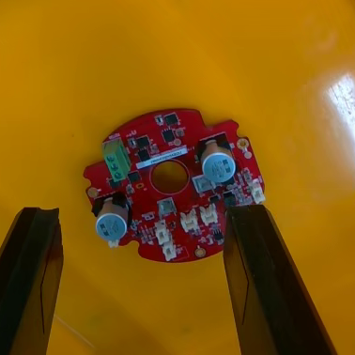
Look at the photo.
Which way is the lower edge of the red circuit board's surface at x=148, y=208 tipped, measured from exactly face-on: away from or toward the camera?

away

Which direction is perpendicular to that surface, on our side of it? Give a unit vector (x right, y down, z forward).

(0.03, 0.52, -0.85)

